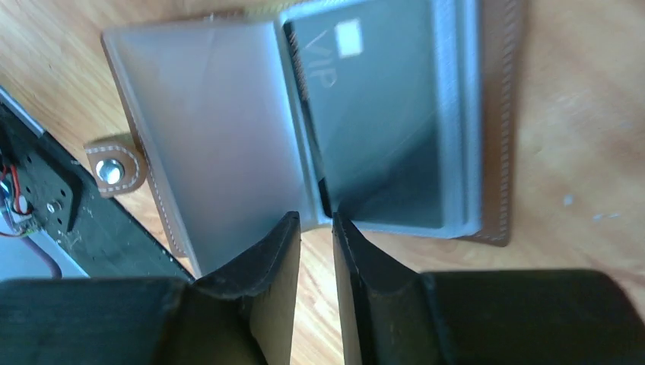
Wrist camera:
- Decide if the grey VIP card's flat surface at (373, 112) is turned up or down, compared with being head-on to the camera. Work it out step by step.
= Normal (right, down, forward): [-0.45, 0.43, -0.78]
Result: down
